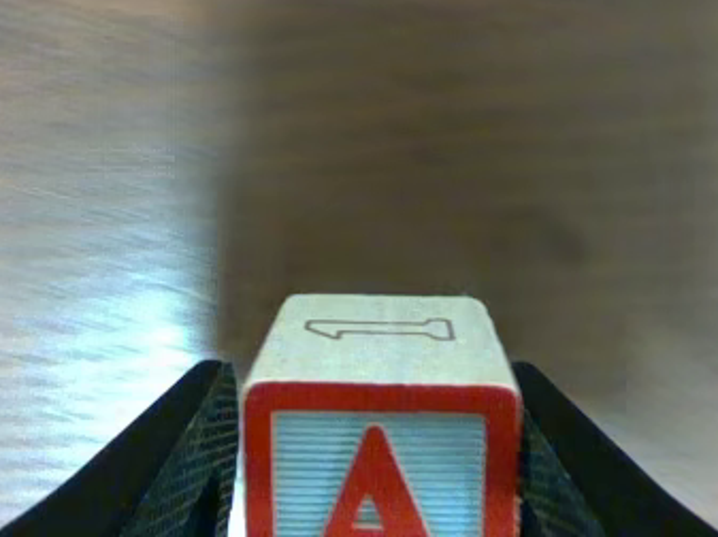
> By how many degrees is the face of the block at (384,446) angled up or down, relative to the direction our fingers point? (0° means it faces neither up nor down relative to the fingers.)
25° up
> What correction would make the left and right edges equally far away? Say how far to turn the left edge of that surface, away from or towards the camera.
0°
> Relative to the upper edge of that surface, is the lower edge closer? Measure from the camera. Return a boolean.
false
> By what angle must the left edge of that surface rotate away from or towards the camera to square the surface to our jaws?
turn it 2° towards the camera
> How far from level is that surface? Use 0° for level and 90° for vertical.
5°
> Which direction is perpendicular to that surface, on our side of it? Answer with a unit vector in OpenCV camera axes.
(-0.03, 0.18, -0.98)
